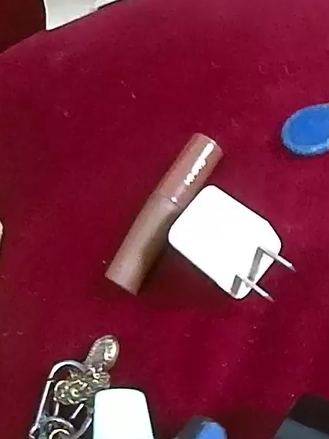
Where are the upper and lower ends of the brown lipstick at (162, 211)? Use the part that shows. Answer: (211, 138) and (118, 287)
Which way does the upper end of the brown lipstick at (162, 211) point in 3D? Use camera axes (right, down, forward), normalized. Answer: [0.53, -0.83, 0.18]
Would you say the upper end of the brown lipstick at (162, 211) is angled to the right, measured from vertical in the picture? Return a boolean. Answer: True
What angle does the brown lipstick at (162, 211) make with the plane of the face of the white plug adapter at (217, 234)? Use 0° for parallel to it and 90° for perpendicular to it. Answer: 7°
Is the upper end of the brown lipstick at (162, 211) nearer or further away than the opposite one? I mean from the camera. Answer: Further away
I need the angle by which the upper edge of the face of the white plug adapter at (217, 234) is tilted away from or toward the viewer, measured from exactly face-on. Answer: Away by 19°
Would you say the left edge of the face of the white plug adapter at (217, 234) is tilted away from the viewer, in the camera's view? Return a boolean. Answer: True
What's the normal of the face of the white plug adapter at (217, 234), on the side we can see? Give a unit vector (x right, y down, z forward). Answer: [-0.47, -0.33, -0.82]
